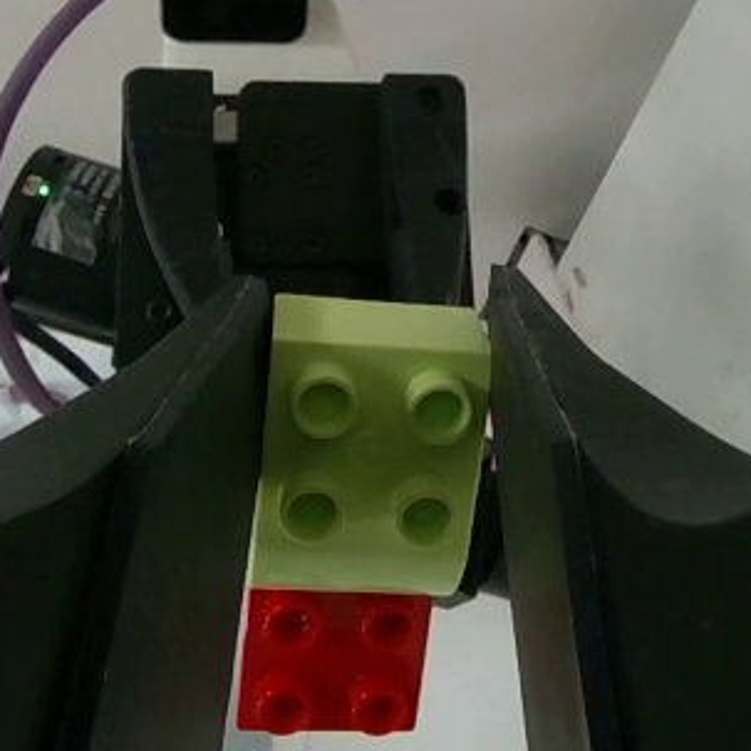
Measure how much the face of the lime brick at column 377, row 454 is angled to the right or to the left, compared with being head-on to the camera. 3 degrees right
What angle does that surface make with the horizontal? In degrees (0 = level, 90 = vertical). 88 degrees
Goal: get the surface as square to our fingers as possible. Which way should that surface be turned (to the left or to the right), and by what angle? Turn it 6 degrees left
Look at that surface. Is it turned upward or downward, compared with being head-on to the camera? Down
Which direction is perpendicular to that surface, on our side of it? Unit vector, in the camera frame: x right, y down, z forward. [0.04, 0.41, -0.91]
